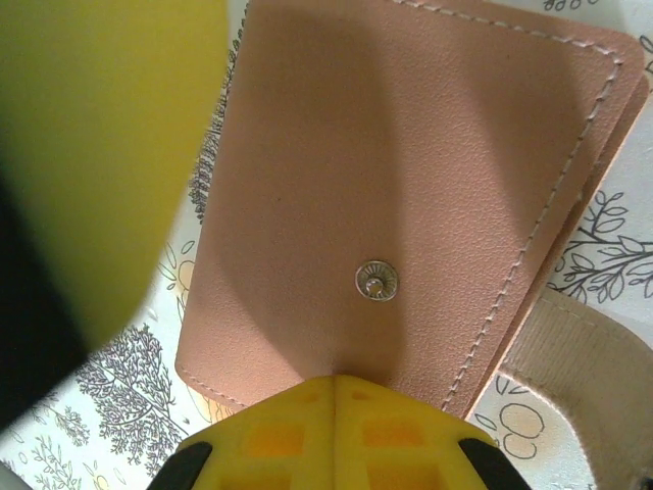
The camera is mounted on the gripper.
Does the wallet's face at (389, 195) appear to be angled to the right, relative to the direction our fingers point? no
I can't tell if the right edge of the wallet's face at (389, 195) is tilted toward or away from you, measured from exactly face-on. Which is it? toward
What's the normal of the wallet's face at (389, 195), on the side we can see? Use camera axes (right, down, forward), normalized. [-0.37, 0.22, -0.90]
